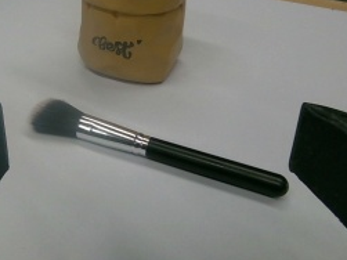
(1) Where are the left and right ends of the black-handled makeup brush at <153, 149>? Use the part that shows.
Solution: <34, 111> and <287, 191>
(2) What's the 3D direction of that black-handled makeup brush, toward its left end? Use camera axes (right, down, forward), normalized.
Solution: [-0.95, -0.27, 0.13]
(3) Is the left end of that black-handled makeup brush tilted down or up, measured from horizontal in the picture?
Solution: up
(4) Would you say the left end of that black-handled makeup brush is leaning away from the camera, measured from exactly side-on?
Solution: yep
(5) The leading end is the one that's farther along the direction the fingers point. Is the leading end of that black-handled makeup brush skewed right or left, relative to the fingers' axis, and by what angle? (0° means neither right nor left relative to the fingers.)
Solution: left by 67°
